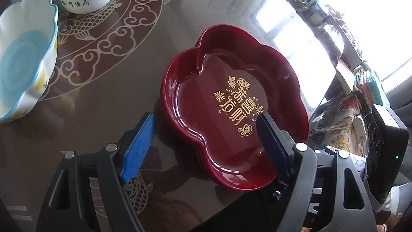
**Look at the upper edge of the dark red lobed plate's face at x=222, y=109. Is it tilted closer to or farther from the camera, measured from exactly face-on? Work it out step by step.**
Normal (right, down, forward): x=0.35, y=-0.20, z=-0.91
Result: farther from the camera

